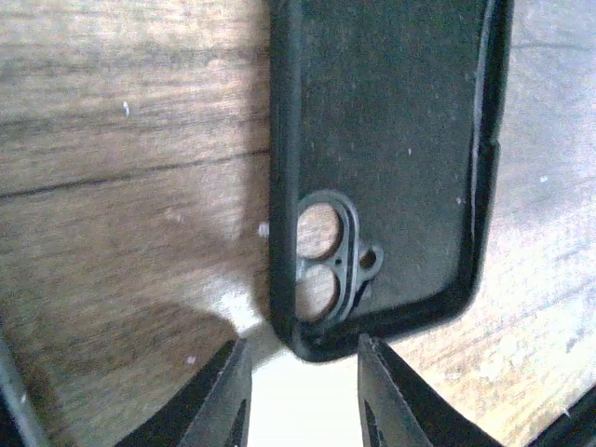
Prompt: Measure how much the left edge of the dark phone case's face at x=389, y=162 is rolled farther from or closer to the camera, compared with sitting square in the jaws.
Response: Closer by 28 deg.

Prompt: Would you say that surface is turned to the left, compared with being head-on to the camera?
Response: No.

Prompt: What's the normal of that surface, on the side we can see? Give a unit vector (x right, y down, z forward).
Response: [0.46, 0.19, -0.87]

